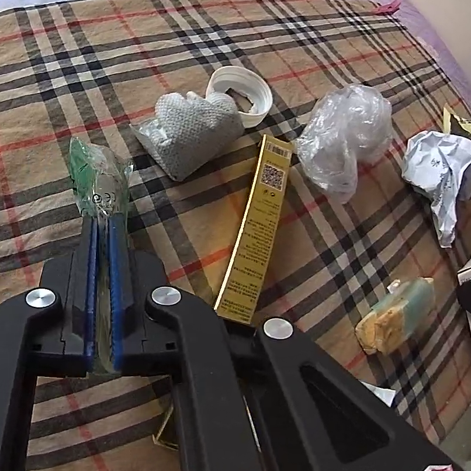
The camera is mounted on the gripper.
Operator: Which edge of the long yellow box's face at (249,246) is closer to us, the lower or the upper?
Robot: Lower
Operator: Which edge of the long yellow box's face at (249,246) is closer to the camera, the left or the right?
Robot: Left
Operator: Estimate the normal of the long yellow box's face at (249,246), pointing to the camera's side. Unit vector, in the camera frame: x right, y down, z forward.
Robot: [0.35, -0.34, -0.88]
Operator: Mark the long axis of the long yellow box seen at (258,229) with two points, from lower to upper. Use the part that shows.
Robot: (228,320) and (279,136)
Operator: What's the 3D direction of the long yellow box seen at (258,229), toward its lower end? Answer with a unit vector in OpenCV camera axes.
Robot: [-0.26, 0.86, -0.44]
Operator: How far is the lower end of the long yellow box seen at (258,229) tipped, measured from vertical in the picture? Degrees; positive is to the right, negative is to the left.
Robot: -15
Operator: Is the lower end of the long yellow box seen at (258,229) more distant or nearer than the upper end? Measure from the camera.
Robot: Nearer
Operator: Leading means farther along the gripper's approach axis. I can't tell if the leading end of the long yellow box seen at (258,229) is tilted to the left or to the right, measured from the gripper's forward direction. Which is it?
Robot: Right
